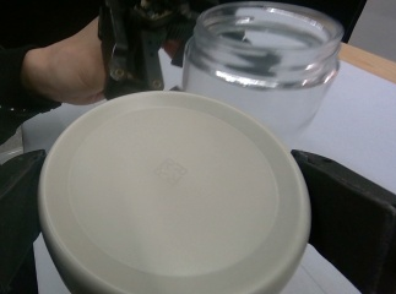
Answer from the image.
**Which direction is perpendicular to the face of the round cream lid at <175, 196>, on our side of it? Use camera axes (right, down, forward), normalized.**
x=0.18, y=-0.62, z=-0.76

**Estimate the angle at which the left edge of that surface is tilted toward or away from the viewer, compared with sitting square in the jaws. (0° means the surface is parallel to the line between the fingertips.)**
Toward by 1 degree

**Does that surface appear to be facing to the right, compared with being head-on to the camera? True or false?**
True

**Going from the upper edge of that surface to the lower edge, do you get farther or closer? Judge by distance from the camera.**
Closer

